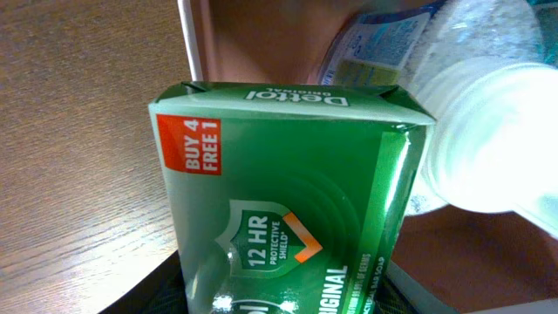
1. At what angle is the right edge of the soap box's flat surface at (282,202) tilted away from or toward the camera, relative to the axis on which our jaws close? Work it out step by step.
Normal (right, down, forward): x=-0.03, y=0.38, z=-0.92
Line between the fingertips: x=1.00, y=0.01, z=0.00
Result: 1° toward
